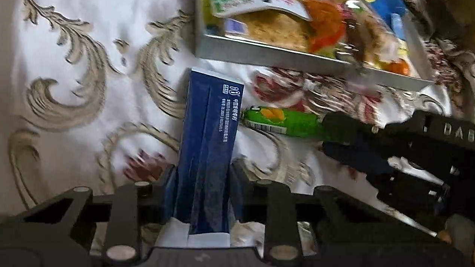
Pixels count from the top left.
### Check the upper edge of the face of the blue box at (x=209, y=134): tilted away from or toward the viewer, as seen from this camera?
Away.

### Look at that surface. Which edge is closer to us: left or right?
Left.

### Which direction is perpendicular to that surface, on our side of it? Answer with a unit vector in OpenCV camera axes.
x=0.40, y=-0.36, z=-0.84

